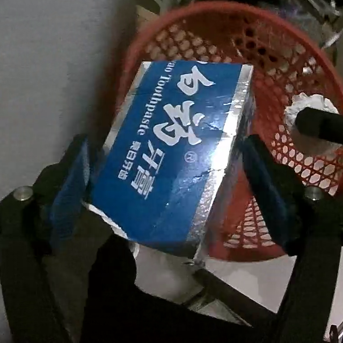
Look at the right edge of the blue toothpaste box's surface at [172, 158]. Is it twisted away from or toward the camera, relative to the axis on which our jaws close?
Toward
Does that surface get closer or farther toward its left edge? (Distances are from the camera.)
Farther
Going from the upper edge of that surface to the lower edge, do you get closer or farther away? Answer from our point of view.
Closer
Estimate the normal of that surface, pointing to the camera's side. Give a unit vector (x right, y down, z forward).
x=-0.17, y=-0.32, z=-0.93
